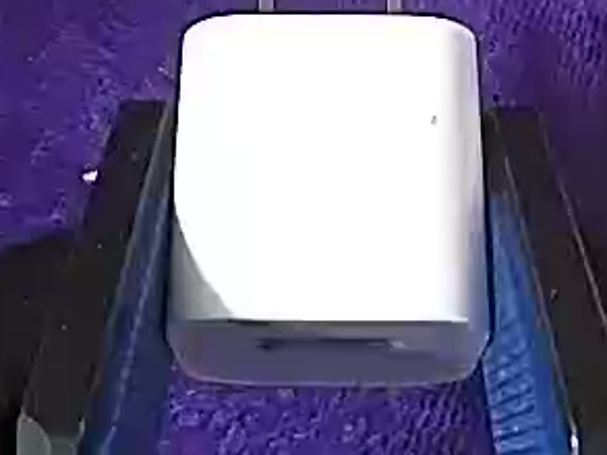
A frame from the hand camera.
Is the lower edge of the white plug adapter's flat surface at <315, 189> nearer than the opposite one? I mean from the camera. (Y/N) Y
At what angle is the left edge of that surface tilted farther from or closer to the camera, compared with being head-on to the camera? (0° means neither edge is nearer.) 7 deg farther
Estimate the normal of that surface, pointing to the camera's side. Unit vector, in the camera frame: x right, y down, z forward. x=-0.12, y=-0.29, z=-0.95
